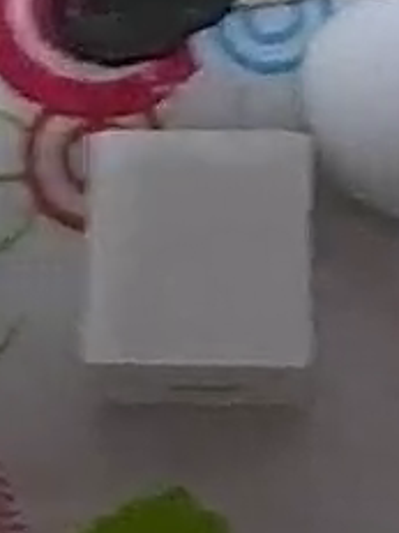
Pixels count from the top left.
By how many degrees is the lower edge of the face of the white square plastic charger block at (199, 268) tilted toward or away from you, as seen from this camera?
20° toward
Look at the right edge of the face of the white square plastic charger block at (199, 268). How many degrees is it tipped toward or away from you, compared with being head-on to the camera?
2° toward
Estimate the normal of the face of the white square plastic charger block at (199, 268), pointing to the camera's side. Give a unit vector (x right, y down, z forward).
x=-0.03, y=-0.34, z=-0.94
